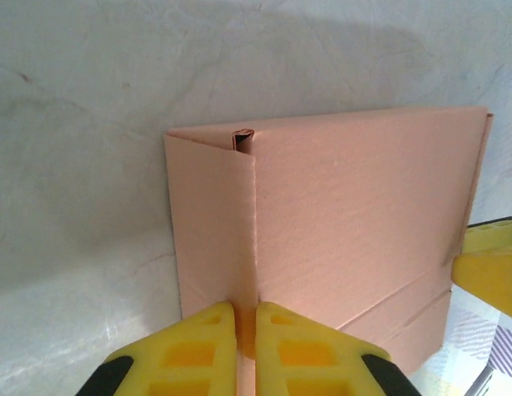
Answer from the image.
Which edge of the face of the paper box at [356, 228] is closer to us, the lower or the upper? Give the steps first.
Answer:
Normal (right, down, forward): [0.62, 0.22, -0.75]
Result: Upper
